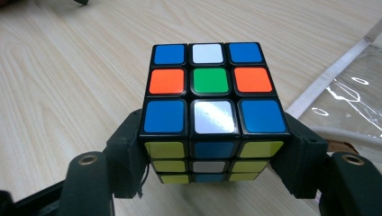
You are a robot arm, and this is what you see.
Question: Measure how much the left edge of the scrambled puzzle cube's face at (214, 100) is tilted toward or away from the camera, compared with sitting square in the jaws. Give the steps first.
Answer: Normal (right, down, forward): x=-0.06, y=-0.51, z=-0.86
Line between the fingertips: x=1.00, y=0.01, z=0.01
Result: 4 deg away

